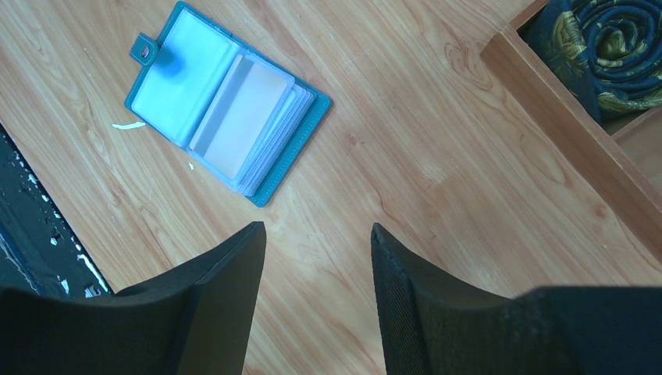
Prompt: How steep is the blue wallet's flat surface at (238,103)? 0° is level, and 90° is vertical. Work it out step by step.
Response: Normal (right, down, forward): [-0.27, -0.02, -0.96]
Up: [-0.17, 0.05, -0.98]
Result: 7 degrees.

